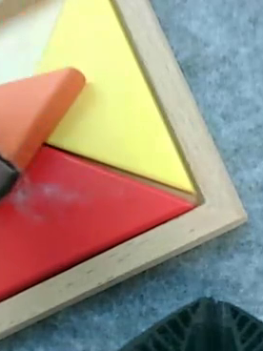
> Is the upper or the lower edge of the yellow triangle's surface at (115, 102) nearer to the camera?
lower
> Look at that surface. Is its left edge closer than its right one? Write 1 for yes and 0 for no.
0
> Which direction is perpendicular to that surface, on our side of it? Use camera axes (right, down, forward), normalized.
x=-0.38, y=-0.24, z=-0.89
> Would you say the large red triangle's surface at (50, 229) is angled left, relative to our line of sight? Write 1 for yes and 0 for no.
1
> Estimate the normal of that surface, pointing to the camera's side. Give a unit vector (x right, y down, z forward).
x=-0.38, y=-0.23, z=-0.89
